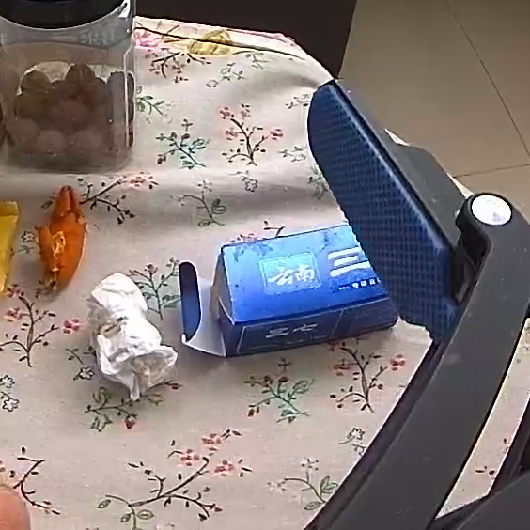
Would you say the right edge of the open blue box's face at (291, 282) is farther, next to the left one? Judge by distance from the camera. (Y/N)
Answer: Y
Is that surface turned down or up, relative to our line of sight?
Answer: Up
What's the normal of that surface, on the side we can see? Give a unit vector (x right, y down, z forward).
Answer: [0.15, -0.49, -0.86]
